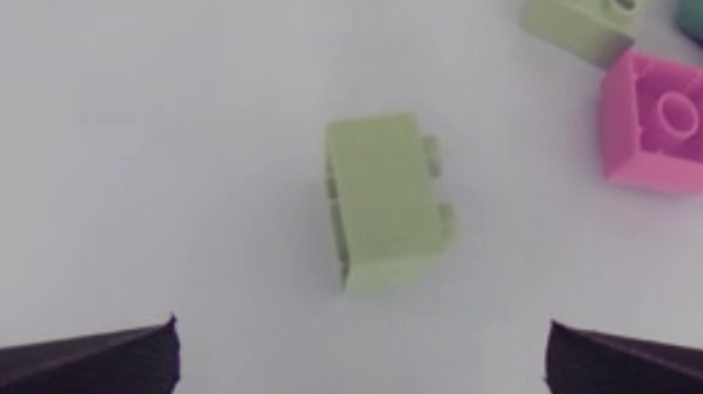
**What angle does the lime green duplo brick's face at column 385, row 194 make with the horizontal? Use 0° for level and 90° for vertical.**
1°

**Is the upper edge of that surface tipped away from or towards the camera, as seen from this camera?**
away from the camera

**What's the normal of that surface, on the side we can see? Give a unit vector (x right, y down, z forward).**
x=0.04, y=-0.33, z=-0.94

